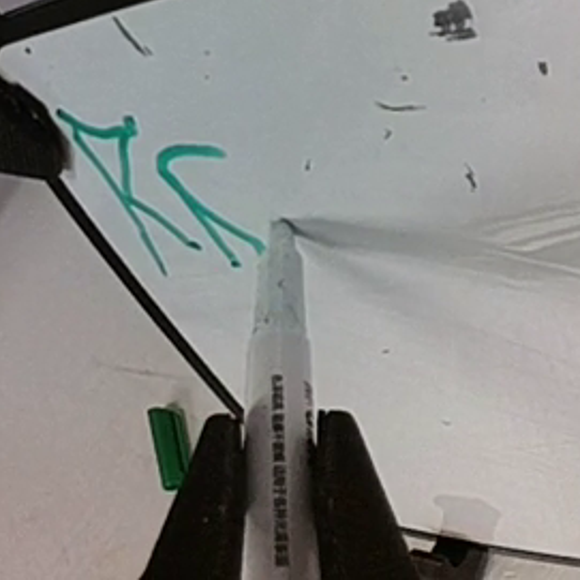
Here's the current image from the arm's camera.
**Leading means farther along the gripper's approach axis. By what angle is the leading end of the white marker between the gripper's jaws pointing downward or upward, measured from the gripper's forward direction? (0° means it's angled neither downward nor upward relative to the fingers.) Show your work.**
Ends: upper (282, 221); lower (276, 579)
Axis, lower to upper (right, down, forward): (0.00, -0.57, 0.82)
Fingers: (-0.01, -0.69, 0.72)
Result: 9 deg down

